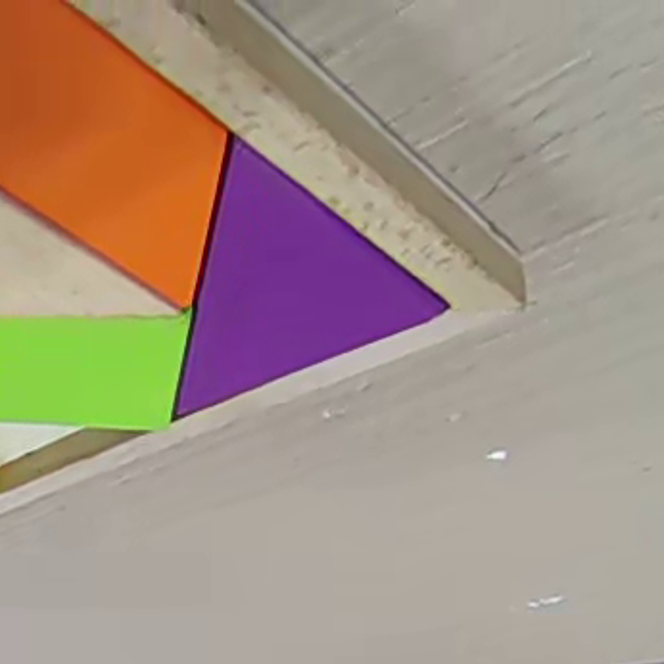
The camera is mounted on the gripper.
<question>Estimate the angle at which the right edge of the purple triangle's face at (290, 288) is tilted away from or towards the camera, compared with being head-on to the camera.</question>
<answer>4 deg away</answer>
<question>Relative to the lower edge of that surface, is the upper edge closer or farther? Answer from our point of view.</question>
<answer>closer</answer>
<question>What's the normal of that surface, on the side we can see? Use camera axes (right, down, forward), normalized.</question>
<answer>x=0.05, y=0.85, z=-0.53</answer>
